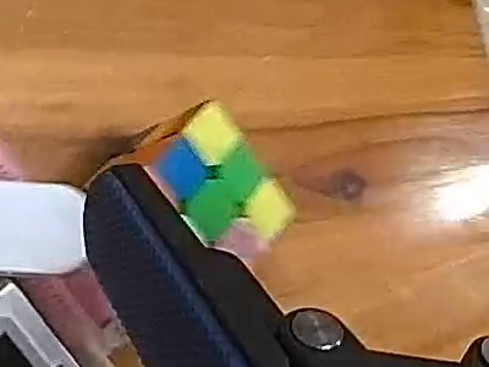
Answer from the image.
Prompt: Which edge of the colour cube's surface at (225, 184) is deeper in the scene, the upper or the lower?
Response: the upper edge

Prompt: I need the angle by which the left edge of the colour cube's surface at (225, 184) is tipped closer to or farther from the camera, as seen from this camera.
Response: 34° closer to the camera

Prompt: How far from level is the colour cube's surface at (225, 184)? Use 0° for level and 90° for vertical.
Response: 4°

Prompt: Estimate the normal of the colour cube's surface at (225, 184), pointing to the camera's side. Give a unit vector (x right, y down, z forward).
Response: x=0.58, y=-0.18, z=-0.80

